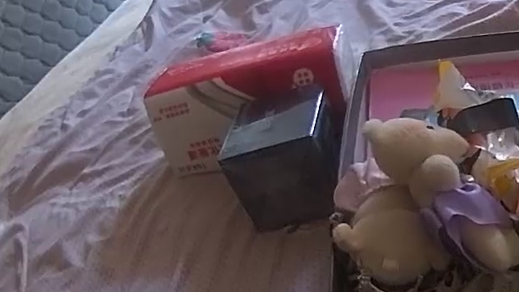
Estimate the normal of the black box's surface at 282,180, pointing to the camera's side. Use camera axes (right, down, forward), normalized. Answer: (-0.21, 0.52, -0.82)
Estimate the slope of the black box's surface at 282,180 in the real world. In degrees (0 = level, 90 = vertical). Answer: 82 deg
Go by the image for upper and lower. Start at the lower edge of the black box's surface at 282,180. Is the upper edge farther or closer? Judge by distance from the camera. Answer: closer
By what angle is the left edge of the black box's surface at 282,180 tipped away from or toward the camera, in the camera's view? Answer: away by 12 deg
